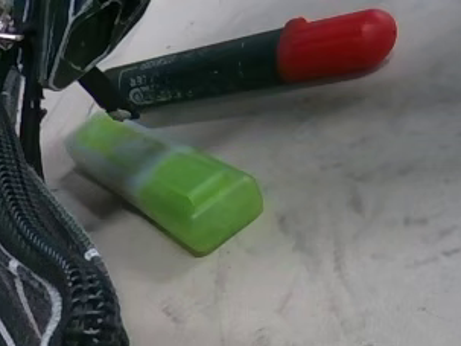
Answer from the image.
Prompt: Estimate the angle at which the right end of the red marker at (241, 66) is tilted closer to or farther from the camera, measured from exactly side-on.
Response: 36° closer

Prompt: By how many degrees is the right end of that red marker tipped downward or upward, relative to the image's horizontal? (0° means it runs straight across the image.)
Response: 12° up

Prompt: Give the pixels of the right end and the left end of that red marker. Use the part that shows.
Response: (396, 33) and (108, 93)

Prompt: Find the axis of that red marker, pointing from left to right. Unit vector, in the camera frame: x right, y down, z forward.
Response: (0.82, 0.00, -0.58)

